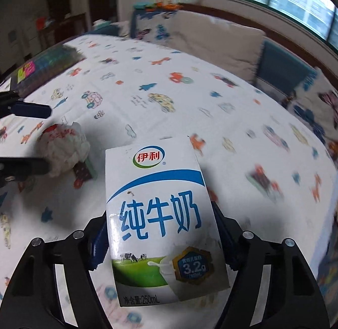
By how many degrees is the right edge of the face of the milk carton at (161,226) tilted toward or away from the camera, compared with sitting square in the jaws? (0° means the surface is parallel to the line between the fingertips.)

1° toward the camera

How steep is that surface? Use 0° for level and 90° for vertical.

5°

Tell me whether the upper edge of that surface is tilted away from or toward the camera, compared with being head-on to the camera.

Away from the camera

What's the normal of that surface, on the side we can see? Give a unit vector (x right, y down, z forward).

(0.02, -0.55, -0.83)

